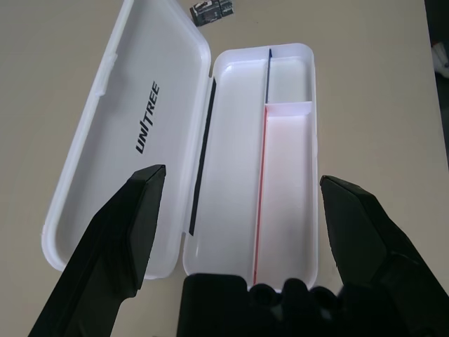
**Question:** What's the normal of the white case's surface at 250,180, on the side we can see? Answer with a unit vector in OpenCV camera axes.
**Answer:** x=-0.24, y=-0.38, z=-0.89

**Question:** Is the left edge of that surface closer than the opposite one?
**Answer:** no

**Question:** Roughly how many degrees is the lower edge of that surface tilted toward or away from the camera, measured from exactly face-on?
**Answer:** 20 deg toward

